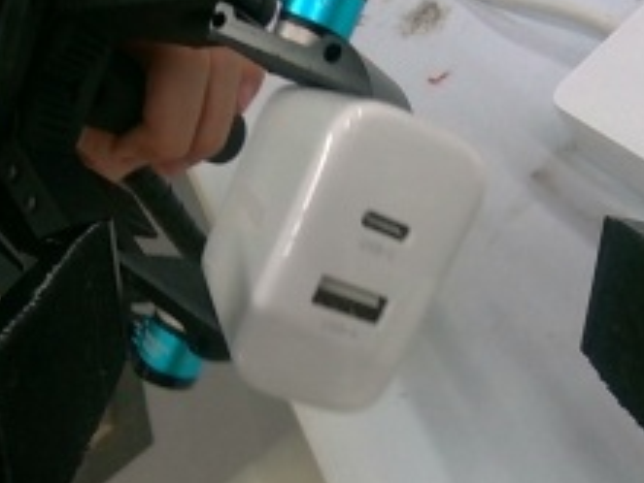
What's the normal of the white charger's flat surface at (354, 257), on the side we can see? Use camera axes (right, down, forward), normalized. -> [0.14, 0.20, -0.97]
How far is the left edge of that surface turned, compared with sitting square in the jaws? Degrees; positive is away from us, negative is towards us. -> -6
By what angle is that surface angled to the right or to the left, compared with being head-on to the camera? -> 11 deg to the right
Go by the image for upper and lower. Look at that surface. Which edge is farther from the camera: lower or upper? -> the lower edge
